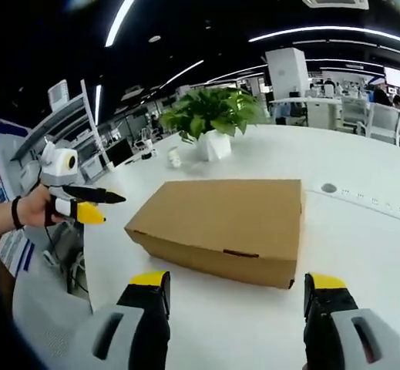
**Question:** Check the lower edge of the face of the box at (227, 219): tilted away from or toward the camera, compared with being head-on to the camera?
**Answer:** toward

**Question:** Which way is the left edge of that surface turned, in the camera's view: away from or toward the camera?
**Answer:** away

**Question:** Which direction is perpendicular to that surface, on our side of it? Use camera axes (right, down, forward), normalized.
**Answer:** x=-0.32, y=-0.83, z=-0.46

